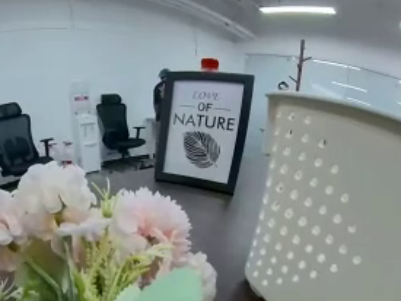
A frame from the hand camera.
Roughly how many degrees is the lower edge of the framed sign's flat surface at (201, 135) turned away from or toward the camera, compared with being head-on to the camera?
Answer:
10 degrees toward
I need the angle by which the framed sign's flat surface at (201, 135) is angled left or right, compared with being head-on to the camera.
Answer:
13 degrees left
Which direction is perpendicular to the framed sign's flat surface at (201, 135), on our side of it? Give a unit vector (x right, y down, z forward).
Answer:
x=-0.22, y=-0.12, z=-0.97
